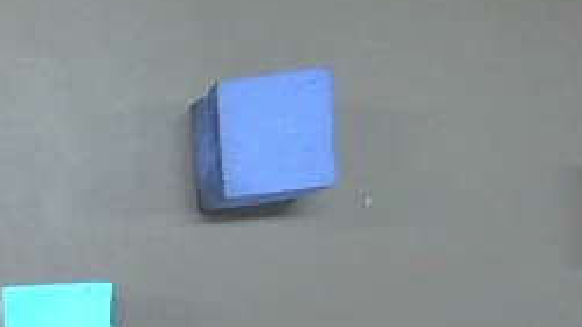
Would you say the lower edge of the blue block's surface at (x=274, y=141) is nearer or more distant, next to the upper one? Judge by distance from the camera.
Nearer.

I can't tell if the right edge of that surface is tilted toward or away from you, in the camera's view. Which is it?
Away.

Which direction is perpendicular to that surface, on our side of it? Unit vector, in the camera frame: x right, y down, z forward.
[0.26, -0.14, -0.95]

